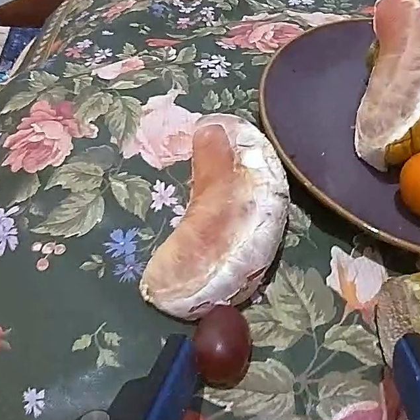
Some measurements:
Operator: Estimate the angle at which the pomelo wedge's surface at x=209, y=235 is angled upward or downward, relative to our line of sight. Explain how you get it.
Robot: Normal (right, down, forward): x=-0.38, y=-0.59, z=-0.71
Result: Up by 36°
